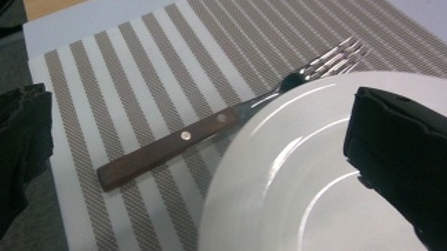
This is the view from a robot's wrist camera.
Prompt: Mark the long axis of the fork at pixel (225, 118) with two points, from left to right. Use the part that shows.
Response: (100, 182) and (364, 45)

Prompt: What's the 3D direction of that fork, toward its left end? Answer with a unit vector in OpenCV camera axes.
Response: x=-0.83, y=0.44, z=-0.33

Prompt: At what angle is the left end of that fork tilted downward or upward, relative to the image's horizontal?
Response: down by 27 degrees

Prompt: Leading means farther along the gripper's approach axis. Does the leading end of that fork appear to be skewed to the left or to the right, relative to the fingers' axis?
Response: right

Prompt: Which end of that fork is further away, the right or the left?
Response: right

